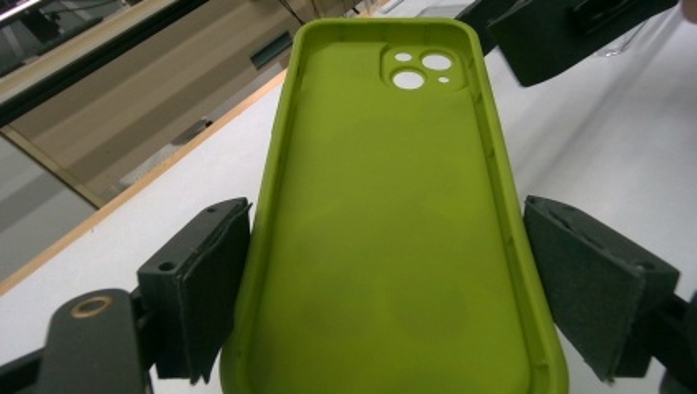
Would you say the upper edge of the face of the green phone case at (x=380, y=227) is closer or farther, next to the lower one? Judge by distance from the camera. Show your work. Normal (right, down, forward): (-0.03, -0.54, -0.84)
Result: farther
